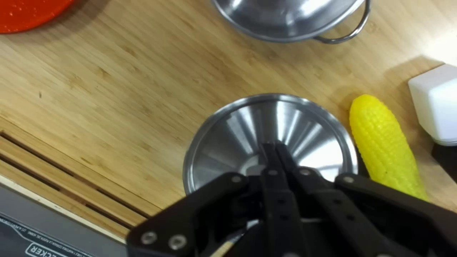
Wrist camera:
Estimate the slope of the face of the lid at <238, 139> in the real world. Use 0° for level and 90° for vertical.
19 deg
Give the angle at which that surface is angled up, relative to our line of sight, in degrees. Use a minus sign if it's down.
-11
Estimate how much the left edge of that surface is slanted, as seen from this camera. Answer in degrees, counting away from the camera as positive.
5
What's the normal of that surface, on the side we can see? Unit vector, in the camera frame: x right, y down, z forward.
(-0.13, 0.15, -0.98)
